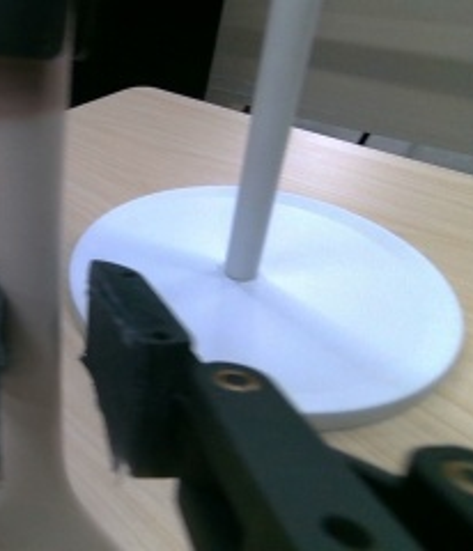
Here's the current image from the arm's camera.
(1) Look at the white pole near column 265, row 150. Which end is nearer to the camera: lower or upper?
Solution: The upper end
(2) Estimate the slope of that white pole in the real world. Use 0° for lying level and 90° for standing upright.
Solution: 88°
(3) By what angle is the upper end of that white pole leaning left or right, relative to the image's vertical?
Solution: Right by 11°
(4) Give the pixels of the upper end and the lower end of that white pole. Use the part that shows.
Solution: column 296, row 0 and column 239, row 280
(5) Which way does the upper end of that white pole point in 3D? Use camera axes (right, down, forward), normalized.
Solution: (0.14, -0.77, -0.62)
